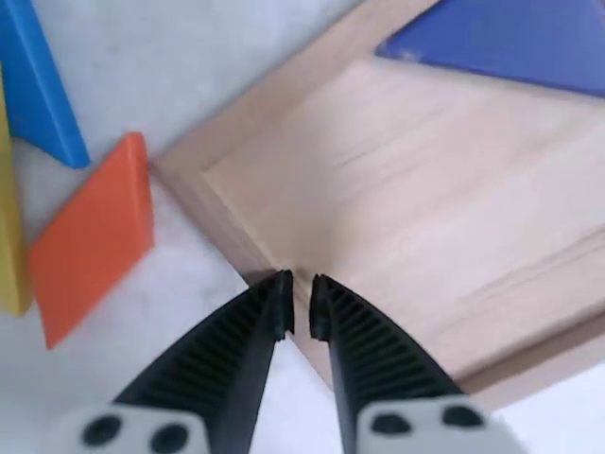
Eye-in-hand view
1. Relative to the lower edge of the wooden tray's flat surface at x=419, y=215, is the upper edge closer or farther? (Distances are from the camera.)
closer
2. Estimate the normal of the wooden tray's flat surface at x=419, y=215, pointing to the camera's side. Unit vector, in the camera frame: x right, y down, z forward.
(-0.03, 0.35, -0.94)
